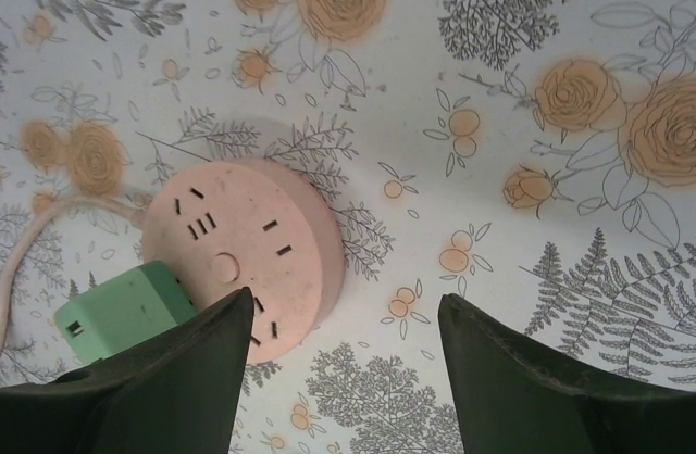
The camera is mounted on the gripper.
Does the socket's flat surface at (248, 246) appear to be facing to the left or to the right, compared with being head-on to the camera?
Left
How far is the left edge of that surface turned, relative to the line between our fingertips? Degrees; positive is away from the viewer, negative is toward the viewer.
18
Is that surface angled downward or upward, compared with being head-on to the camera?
Down
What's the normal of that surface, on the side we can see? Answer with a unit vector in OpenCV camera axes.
x=-0.32, y=0.19, z=-0.93
